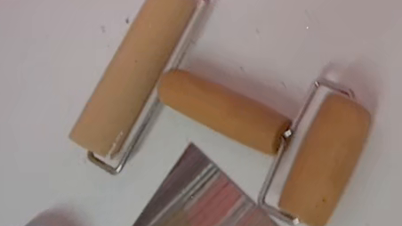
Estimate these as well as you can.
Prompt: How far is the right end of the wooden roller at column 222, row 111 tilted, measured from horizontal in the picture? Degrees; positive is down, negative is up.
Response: 26

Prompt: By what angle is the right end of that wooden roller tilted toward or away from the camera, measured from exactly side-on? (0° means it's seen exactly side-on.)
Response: toward by 37 degrees

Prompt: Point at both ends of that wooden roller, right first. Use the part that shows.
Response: column 284, row 141 and column 159, row 80

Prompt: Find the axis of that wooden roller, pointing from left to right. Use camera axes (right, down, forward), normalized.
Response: (0.70, 0.35, -0.62)

